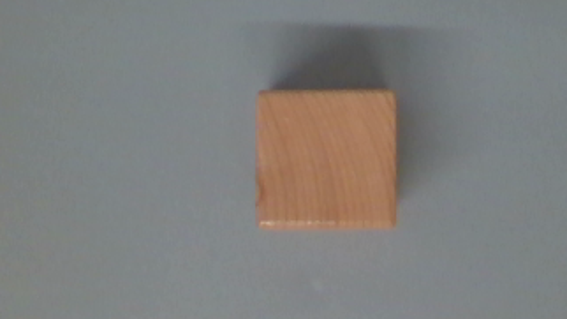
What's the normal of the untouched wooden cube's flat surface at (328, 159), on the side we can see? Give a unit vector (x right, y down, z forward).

x=-0.06, y=0.07, z=-1.00

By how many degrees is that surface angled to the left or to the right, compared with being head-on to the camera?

1 degree to the left

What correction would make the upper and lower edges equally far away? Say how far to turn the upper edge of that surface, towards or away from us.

turn it 4 degrees away from us

